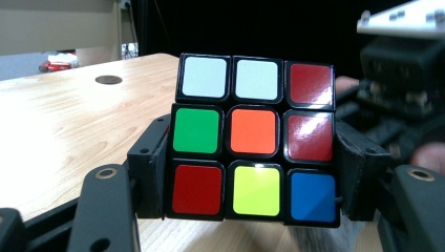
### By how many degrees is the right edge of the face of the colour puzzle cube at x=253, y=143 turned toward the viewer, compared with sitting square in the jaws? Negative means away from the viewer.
2

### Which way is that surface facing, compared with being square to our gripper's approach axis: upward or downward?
up

